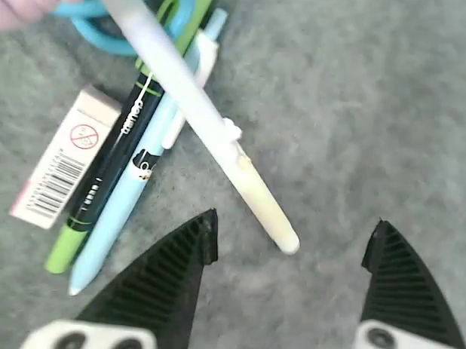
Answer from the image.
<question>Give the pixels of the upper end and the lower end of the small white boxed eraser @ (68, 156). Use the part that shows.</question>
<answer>(104, 94) and (30, 223)</answer>
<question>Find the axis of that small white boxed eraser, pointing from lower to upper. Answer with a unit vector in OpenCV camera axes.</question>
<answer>(0.55, -0.82, -0.19)</answer>
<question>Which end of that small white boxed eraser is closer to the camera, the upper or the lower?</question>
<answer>the upper end</answer>
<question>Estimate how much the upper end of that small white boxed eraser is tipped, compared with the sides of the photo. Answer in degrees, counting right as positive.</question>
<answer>30</answer>
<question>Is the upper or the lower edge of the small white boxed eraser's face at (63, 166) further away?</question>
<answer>the lower edge</answer>
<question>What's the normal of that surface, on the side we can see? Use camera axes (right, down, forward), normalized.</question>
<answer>(0.21, 0.35, -0.91)</answer>
